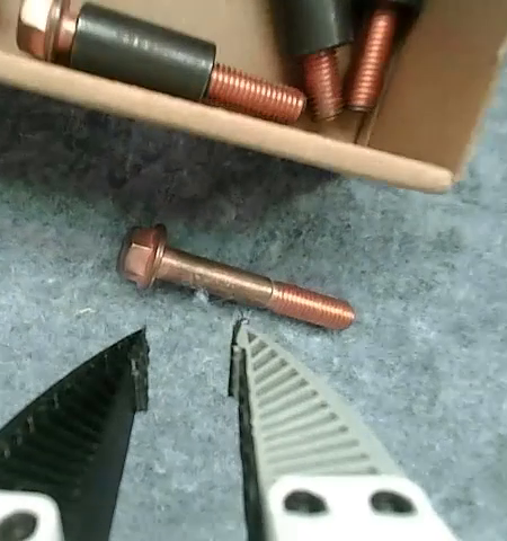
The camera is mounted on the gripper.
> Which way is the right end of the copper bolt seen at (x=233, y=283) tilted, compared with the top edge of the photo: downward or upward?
Downward.
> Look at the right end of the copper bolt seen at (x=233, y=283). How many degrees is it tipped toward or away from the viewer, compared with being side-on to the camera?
Away from the viewer by 23 degrees.
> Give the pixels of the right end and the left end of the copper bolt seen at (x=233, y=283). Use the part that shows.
(x=354, y=320) and (x=121, y=249)
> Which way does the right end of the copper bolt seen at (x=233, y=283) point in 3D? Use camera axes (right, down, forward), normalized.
(0.87, 0.28, 0.40)
